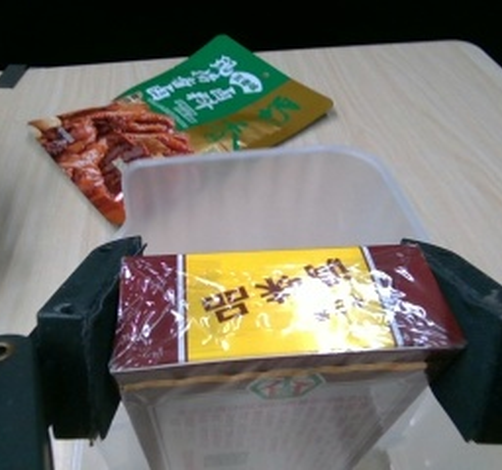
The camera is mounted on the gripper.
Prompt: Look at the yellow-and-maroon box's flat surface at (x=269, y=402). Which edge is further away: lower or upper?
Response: Lower

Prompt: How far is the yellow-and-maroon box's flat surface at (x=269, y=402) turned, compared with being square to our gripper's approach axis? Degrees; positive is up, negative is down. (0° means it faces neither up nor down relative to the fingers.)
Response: -27

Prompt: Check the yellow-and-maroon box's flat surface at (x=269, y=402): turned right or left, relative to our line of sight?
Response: Right

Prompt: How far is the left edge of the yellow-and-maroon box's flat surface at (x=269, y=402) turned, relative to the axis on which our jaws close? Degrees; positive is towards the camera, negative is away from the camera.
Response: 6

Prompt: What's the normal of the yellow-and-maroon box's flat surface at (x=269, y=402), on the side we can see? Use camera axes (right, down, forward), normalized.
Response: (0.14, 0.70, -0.70)

